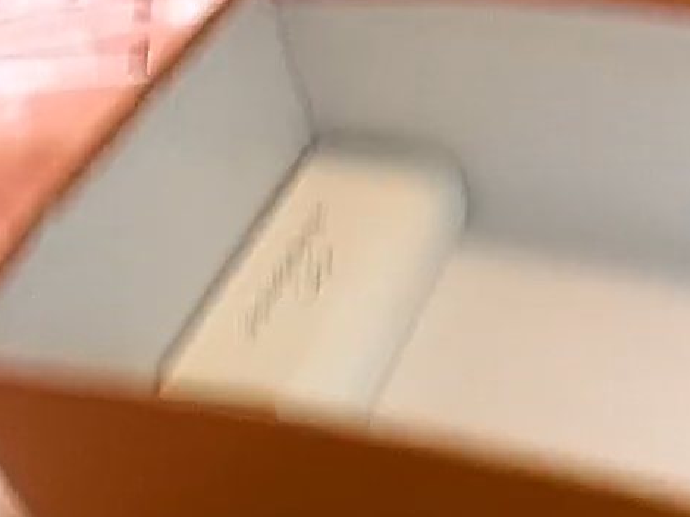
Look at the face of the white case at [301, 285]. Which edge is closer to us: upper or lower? lower
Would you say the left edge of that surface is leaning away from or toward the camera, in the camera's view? away
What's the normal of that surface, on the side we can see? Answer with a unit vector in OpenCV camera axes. x=-0.12, y=-0.75, z=-0.65
